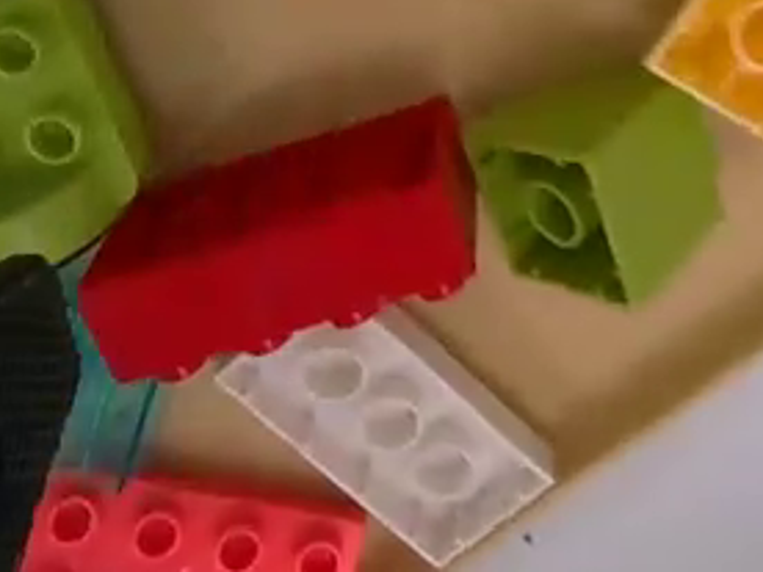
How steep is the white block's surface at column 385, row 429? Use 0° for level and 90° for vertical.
1°
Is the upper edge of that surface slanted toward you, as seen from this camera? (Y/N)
Y
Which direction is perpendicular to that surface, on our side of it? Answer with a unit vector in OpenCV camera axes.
(-0.09, 0.57, -0.82)
